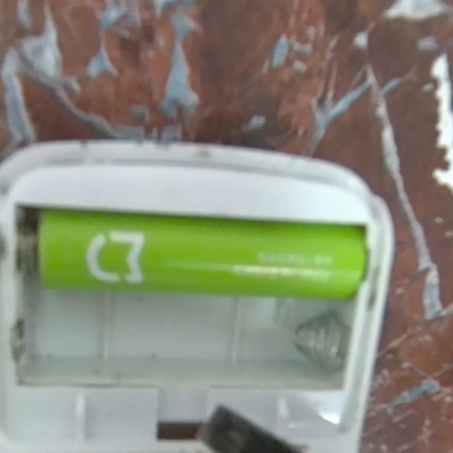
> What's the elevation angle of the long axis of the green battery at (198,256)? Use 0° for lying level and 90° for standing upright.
0 degrees
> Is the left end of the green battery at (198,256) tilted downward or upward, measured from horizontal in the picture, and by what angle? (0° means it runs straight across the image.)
3 degrees up
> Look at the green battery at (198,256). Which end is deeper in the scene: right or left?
right
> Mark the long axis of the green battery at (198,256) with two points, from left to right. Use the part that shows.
(36,247) and (366,266)
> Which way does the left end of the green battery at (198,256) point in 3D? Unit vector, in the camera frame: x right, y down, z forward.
(-0.97, -0.07, -0.24)
